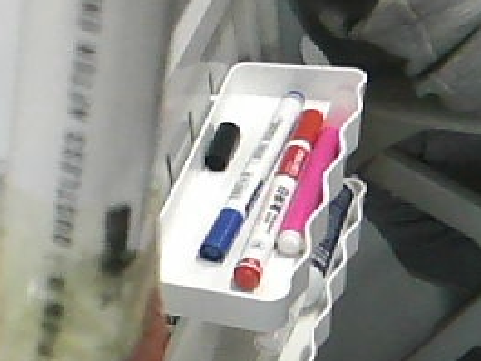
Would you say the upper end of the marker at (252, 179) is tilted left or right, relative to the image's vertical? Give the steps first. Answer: Ends: upper (299, 92); lower (208, 261)
Result: right
